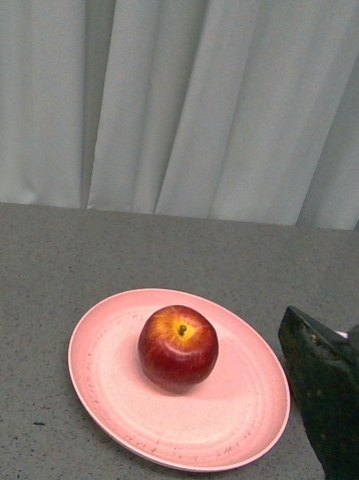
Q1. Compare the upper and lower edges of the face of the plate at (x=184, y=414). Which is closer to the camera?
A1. Lower.

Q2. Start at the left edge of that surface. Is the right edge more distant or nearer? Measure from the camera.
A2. More distant.

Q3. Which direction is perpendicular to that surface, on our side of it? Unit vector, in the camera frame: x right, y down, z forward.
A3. [0.20, -0.81, -0.55]

